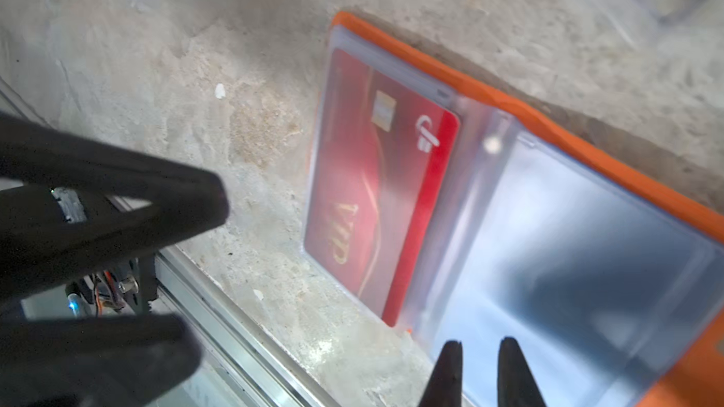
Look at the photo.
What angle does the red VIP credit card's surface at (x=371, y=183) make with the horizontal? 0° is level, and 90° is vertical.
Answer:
4 degrees
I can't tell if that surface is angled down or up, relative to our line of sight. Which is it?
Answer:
down
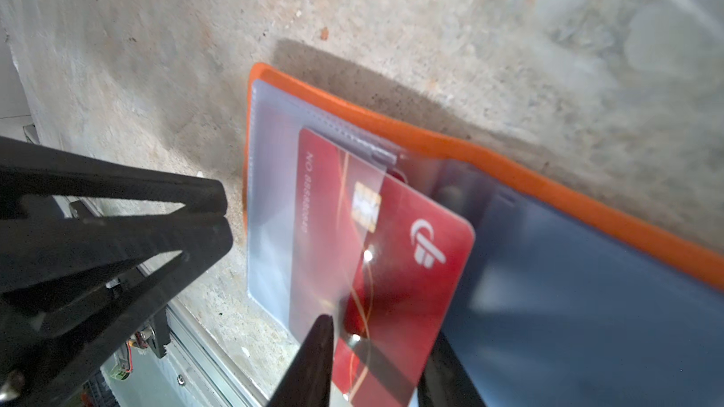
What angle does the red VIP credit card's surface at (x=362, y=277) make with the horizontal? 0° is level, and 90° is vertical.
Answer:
9 degrees
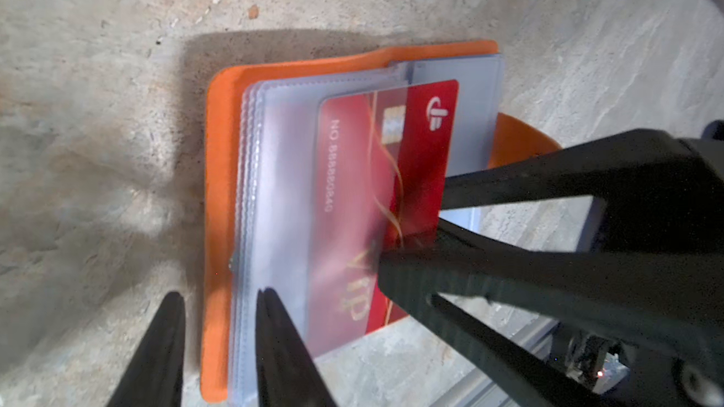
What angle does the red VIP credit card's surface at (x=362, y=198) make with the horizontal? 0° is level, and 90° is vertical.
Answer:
1 degree
